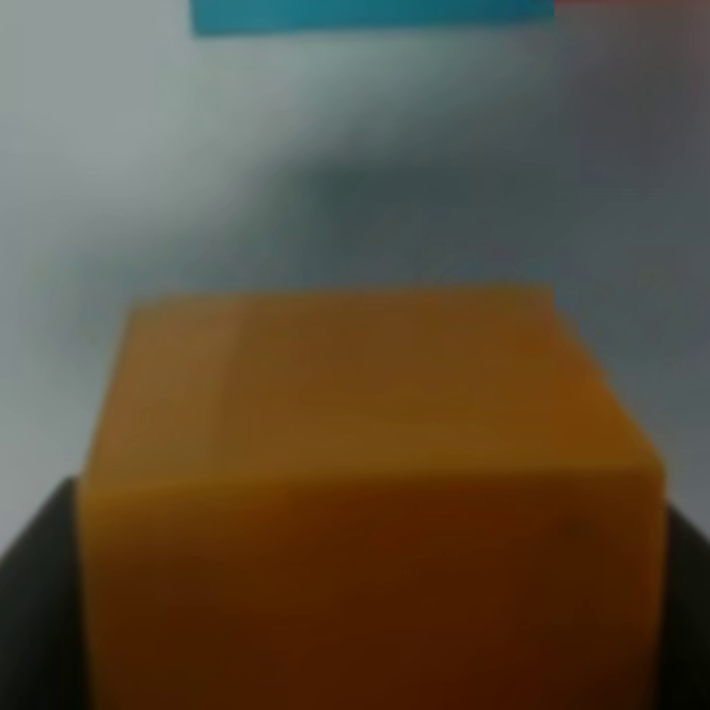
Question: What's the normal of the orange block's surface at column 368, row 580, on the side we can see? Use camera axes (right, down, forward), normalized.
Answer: (0.07, 0.28, -0.96)

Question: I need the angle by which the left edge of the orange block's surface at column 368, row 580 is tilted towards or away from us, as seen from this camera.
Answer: towards by 5°

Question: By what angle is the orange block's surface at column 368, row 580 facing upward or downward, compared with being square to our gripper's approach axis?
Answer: up by 13°

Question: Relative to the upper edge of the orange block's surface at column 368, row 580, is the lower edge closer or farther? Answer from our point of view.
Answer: farther

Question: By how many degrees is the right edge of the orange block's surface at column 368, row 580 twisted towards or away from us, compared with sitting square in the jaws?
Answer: towards by 1°

